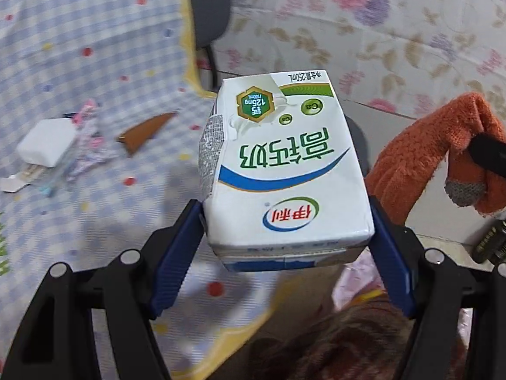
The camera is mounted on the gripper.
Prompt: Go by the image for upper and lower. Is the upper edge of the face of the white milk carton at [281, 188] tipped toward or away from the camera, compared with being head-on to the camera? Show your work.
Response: Normal (right, down, forward): x=-0.18, y=-0.57, z=-0.81
Result: Away from the camera.

